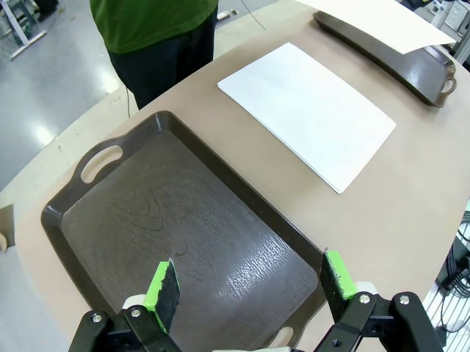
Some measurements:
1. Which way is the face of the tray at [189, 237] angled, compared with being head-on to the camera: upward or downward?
up
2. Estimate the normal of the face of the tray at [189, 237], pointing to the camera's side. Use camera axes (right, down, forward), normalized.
(0.03, -0.41, -0.91)
